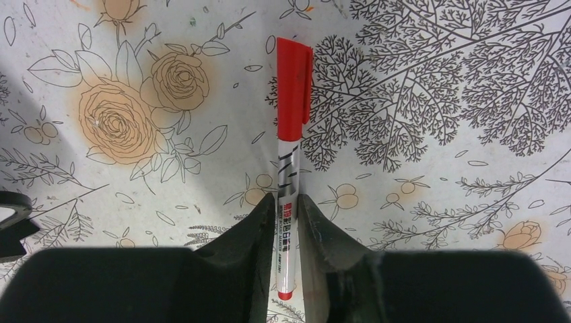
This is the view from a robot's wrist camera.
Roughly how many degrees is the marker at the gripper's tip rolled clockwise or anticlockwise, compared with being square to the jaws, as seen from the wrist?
3° clockwise
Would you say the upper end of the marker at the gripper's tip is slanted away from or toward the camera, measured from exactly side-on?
Toward
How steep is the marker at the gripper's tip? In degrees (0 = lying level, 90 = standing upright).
0°
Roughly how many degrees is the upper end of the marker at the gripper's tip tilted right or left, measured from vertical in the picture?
2° right
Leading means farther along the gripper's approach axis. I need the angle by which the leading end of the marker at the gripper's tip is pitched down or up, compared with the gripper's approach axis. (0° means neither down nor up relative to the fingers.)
65° up
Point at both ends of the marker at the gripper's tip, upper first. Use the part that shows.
295,38 and 284,300
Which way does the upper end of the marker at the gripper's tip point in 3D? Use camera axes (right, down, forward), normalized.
[0.03, -0.91, -0.41]
